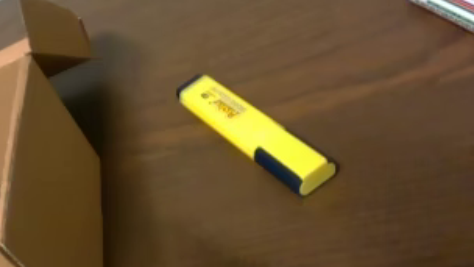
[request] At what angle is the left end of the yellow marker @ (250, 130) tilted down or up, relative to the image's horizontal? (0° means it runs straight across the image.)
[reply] 37° up
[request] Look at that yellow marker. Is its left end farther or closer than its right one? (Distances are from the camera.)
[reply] Farther
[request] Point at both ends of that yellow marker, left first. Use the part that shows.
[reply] (184, 80) and (323, 185)
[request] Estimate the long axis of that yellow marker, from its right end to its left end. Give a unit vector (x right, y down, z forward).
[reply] [-0.58, -0.48, 0.66]
